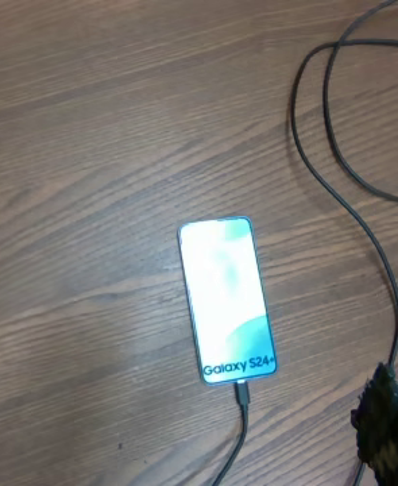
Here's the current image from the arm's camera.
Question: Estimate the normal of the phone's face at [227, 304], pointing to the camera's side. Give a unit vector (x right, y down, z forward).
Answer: x=0.14, y=-0.19, z=-0.97

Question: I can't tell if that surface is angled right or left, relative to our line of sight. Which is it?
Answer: Right.

